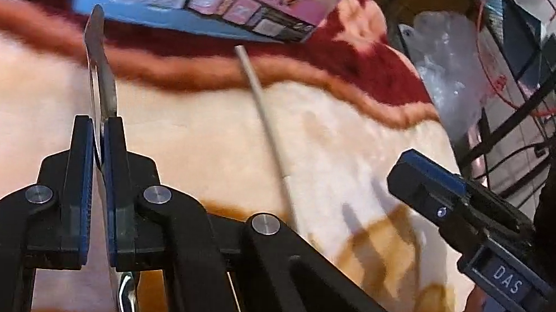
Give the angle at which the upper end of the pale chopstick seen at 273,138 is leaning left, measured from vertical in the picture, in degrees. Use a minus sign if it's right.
18
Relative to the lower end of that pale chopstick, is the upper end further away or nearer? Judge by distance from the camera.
further away
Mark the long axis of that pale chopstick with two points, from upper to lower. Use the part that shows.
239,45 and 299,232
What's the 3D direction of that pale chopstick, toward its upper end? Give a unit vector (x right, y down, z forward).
x=-0.33, y=-0.93, z=0.17
